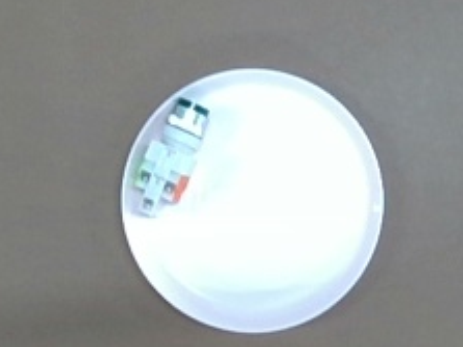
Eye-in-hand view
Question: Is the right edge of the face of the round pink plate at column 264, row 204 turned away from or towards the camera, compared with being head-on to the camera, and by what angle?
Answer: 2° towards the camera

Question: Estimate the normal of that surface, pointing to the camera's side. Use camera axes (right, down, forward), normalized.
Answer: [-0.08, -0.02, -1.00]

